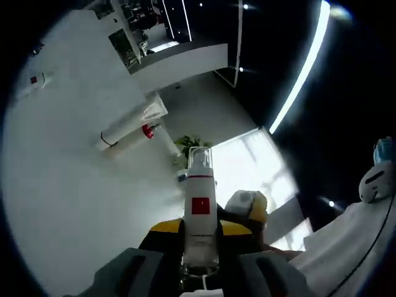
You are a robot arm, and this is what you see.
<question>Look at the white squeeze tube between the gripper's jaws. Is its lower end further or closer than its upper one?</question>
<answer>closer</answer>
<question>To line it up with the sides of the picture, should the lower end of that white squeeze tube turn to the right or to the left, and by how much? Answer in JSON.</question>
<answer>{"turn": "right", "degrees": 1}</answer>
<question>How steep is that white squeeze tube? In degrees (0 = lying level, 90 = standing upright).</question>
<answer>21°</answer>
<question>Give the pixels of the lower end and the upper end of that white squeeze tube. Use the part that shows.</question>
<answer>(199,266) and (202,147)</answer>
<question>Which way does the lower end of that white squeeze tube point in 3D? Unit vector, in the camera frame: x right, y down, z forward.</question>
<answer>(-0.03, 0.74, -0.67)</answer>
